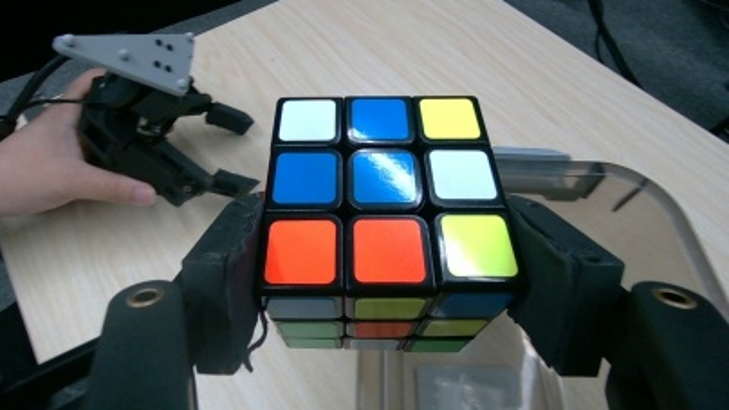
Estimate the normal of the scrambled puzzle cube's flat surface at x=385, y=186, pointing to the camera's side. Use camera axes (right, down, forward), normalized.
(0.04, -0.51, -0.86)
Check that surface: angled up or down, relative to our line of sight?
up
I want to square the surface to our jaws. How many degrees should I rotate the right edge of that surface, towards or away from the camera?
0°
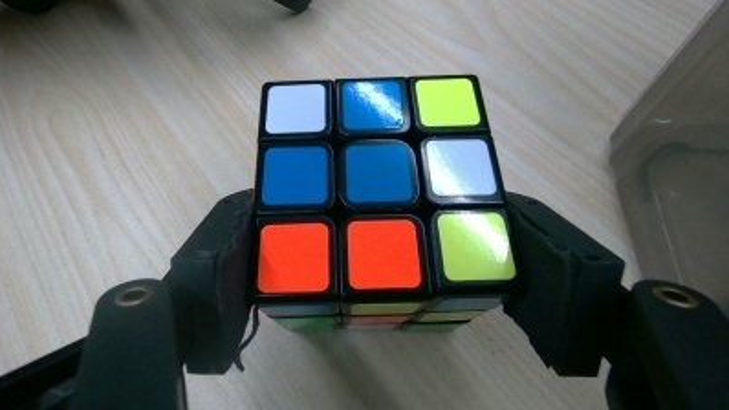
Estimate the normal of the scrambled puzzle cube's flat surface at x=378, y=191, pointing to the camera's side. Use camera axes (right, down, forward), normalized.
(0.04, -0.37, -0.93)
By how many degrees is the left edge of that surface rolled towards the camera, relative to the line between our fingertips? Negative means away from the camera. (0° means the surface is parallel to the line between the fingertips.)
-2
